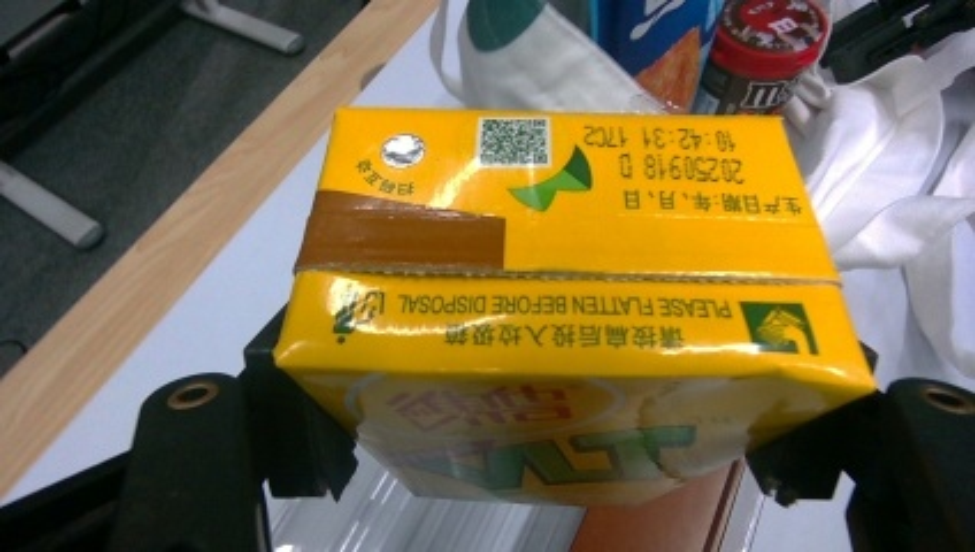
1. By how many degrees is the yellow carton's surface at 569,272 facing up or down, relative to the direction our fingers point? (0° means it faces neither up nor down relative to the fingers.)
Up by 45 deg.
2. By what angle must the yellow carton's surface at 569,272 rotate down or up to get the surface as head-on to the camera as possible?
Turn it down by 28 deg.
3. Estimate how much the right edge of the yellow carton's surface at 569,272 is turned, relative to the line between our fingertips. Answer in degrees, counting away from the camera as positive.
-2
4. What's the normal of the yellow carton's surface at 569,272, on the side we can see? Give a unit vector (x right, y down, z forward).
(-0.03, -0.47, -0.88)
